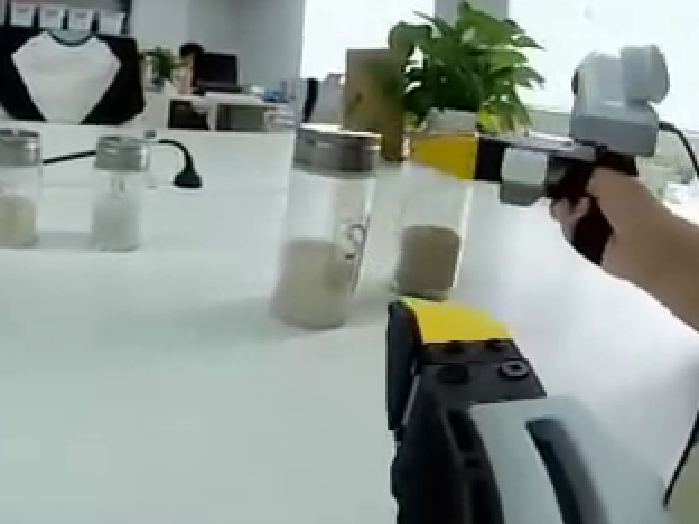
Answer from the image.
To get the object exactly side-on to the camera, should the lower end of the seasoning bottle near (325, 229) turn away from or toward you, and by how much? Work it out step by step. Ends: lower (306, 328); upper (339, 128)
Axis, upper to lower (right, down, forward): x=-0.16, y=0.93, z=0.32
Result: Turn it toward me by 16 degrees
